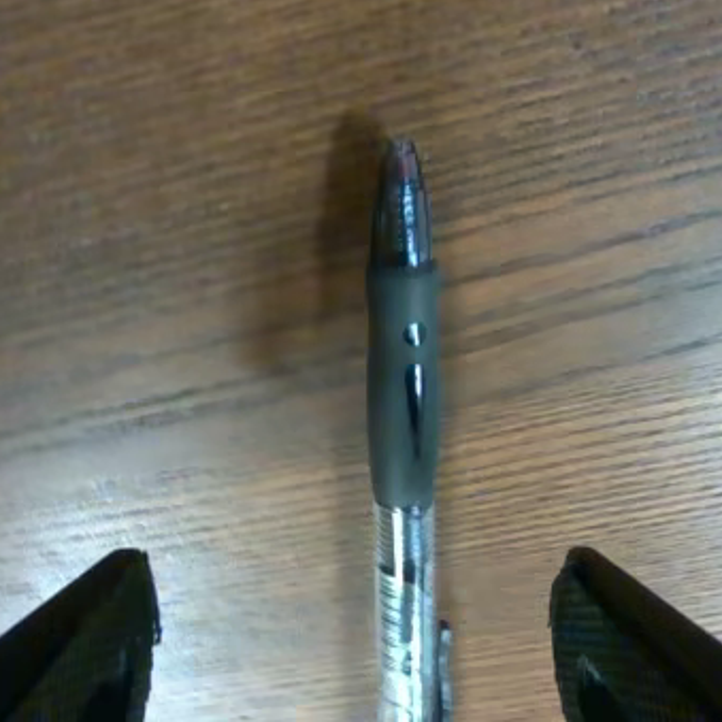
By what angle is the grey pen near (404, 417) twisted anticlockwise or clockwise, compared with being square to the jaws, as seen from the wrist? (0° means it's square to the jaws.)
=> Anticlockwise by 2°
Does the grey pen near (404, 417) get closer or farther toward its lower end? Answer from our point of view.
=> Farther
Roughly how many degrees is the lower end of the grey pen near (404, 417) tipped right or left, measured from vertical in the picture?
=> Right by 1°
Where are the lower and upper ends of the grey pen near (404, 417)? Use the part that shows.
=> (408, 720) and (399, 139)
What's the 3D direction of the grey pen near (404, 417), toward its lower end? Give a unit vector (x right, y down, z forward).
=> (0.04, 0.92, 0.39)
